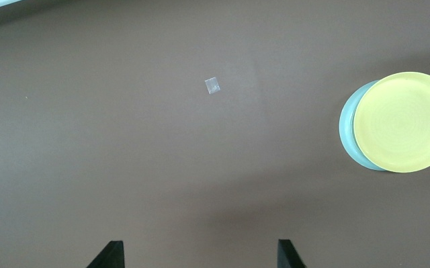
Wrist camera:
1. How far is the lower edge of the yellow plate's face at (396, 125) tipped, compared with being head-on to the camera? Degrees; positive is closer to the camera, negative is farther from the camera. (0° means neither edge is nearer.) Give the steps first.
Normal (right, down, forward): [-0.08, 0.04, -1.00]
Result: -1
